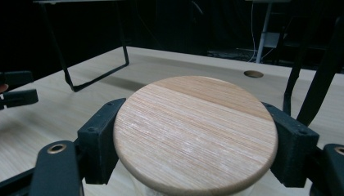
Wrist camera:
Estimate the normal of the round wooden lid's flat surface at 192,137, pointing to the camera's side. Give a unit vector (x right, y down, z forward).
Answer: x=-0.04, y=-0.77, z=-0.63
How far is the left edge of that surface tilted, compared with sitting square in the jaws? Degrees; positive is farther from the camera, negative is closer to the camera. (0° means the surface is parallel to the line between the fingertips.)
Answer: 3
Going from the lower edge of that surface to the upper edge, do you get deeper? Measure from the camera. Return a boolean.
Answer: true
